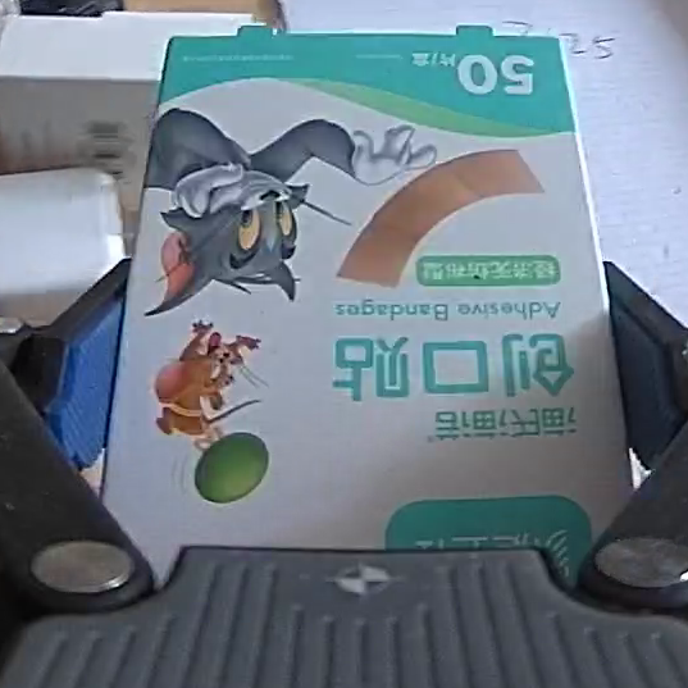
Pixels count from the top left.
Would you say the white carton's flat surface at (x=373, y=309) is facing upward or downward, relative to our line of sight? Upward.
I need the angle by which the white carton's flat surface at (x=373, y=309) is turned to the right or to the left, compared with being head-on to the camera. To the right by 1°.
